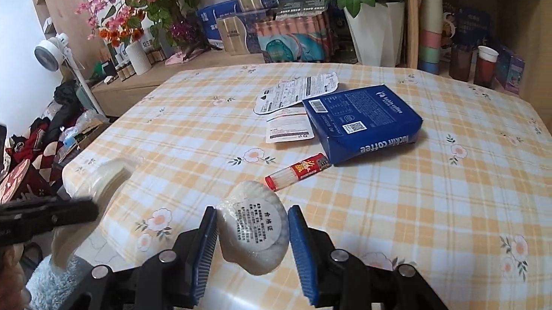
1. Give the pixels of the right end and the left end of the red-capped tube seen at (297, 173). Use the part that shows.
(328, 158) and (265, 187)
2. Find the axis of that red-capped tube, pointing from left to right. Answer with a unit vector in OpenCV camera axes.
x=0.91, y=-0.40, z=0.14
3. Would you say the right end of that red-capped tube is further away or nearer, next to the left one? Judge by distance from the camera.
further away
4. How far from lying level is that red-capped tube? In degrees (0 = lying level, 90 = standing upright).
2°
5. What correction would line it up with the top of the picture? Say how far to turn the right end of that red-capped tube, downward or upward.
turn it 25° down
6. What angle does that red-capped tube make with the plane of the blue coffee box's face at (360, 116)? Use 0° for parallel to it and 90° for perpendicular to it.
1°
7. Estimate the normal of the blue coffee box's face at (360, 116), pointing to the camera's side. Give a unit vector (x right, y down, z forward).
x=-0.19, y=-0.72, z=-0.67
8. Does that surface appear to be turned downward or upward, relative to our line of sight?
up
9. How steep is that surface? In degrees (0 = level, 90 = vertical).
1°
